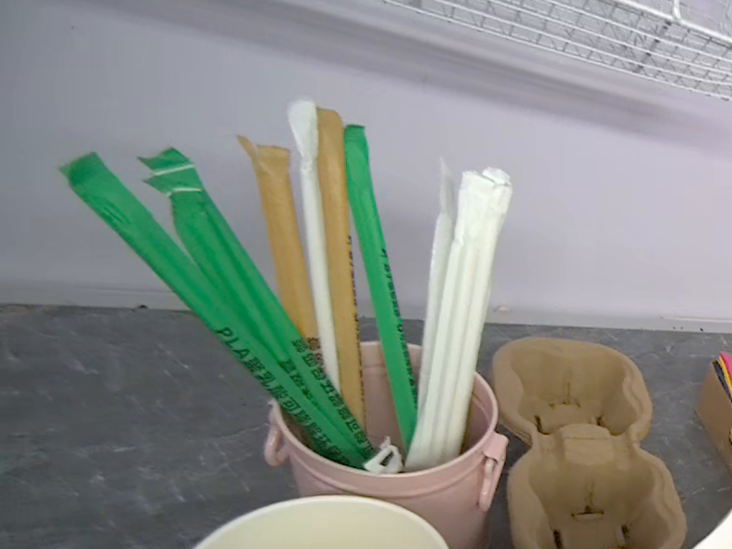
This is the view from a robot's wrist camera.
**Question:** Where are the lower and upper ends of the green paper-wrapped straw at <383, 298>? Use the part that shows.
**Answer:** <416, 451> and <346, 124>

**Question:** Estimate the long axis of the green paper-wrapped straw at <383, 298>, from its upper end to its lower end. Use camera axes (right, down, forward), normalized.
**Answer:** [0.10, 0.99, 0.10]

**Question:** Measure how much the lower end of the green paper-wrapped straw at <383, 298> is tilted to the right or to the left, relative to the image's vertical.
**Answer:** 12° right.

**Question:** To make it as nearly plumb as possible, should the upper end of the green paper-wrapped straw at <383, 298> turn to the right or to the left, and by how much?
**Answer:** Turn it 8° right.

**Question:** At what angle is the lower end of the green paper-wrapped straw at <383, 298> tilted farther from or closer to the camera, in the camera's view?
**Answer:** 8° farther.

